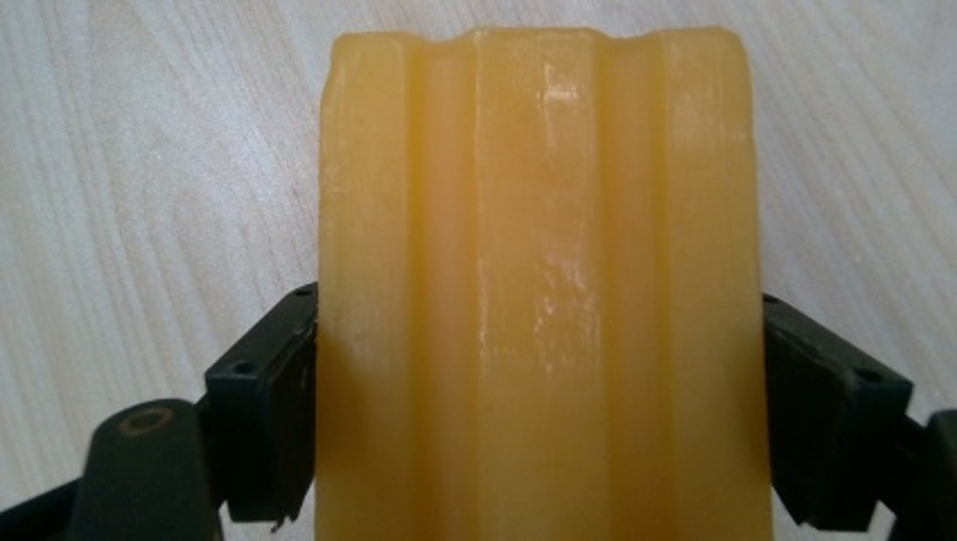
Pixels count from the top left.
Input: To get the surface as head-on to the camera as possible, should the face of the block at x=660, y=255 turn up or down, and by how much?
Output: Turn it down by 7°.
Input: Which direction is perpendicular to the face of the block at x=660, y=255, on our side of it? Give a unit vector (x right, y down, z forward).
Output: (0.00, -0.08, -1.00)
